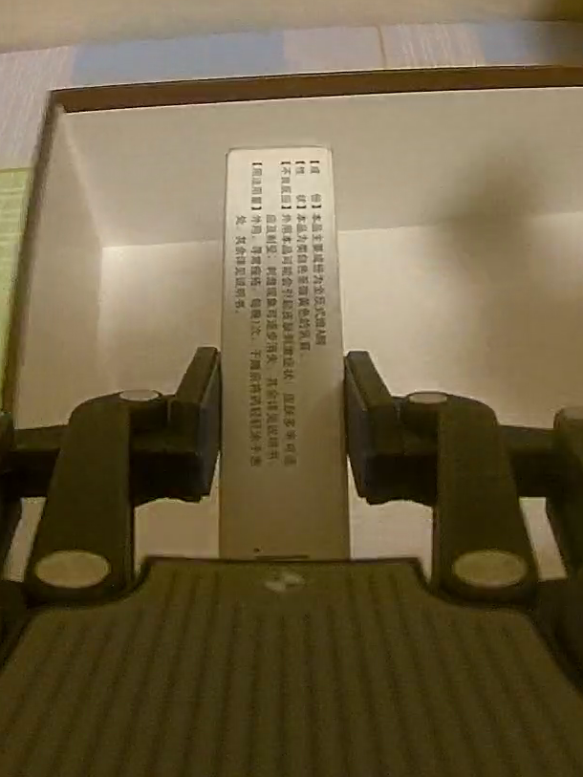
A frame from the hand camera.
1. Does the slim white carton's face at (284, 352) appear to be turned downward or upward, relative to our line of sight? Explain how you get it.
Normal (right, down, forward): (0.02, -0.25, -0.97)
Result: upward
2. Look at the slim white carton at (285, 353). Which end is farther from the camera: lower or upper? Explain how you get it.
Ends: upper (286, 146); lower (283, 559)
Axis, lower to upper (right, down, forward): (0.00, -0.97, 0.25)
Result: the upper end
